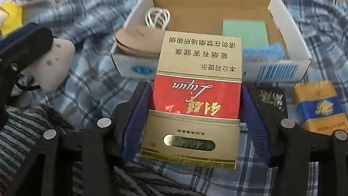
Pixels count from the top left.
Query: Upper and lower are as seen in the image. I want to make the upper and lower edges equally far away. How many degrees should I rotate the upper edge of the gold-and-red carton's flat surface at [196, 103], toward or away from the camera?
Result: turn it 14° toward the camera
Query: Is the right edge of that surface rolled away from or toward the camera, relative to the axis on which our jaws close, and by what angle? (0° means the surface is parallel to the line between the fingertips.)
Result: 4° toward
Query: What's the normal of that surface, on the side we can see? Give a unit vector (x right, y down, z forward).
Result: (-0.15, -0.26, -0.95)
